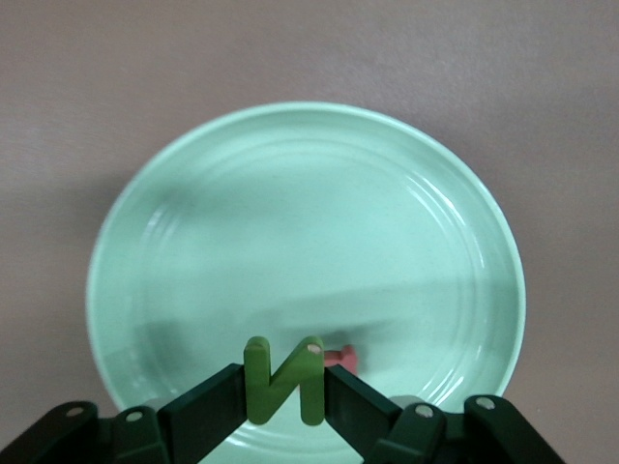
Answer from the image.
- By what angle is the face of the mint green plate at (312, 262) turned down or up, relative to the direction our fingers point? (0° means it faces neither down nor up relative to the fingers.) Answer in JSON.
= {"direction": "down", "degrees": 7}
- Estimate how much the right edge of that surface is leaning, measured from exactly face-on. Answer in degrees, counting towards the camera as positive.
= 1
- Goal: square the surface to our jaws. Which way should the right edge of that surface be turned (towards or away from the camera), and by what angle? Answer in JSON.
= {"turn": "away", "degrees": 2}
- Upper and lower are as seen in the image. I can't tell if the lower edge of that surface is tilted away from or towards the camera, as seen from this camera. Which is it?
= away
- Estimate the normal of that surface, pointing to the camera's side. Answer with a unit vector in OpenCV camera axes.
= [-0.03, 0.23, -0.97]
